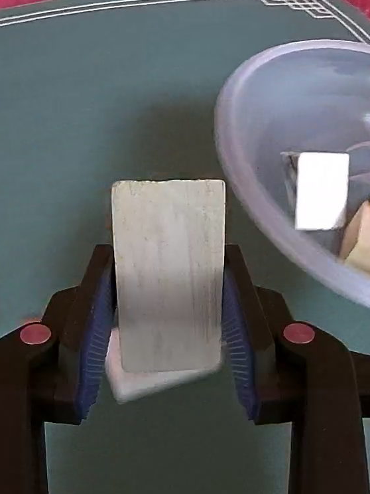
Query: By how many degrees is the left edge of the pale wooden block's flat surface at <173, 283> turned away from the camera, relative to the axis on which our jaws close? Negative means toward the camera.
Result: -4
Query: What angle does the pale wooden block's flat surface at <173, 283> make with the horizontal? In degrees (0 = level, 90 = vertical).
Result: 49°.
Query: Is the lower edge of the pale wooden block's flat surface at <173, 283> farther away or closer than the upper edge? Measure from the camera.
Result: Farther away.
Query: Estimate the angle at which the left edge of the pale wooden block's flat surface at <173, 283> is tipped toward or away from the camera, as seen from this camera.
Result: 5° toward.
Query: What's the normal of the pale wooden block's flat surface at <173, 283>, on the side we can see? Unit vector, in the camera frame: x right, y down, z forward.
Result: (0.11, 0.31, -0.94)
